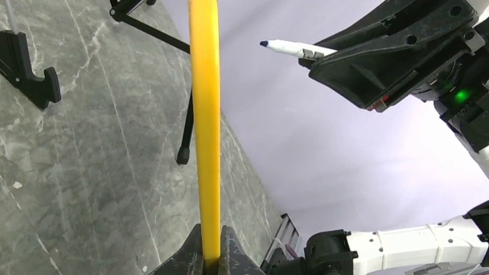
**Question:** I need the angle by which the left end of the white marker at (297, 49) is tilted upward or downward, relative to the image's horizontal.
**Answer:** up by 10°

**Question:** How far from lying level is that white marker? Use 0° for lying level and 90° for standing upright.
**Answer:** 32°

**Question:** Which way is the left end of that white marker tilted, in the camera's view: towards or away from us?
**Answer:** towards

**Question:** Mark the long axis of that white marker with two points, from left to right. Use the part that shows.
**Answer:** (260, 43) and (334, 55)

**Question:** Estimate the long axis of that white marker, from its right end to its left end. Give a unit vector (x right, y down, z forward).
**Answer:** [-0.81, 0.03, -0.59]

